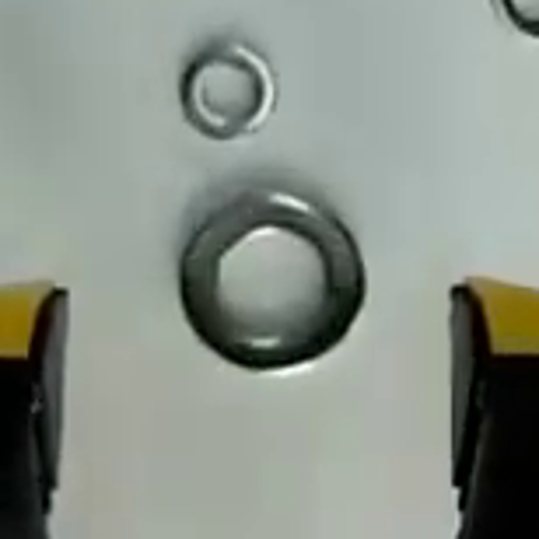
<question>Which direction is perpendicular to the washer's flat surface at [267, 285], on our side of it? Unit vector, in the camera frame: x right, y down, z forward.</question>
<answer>x=0.00, y=0.07, z=-1.00</answer>
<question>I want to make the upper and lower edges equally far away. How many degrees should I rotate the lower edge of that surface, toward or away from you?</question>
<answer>turn it toward me by 5°</answer>
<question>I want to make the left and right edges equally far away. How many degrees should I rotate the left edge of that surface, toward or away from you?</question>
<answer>0°</answer>
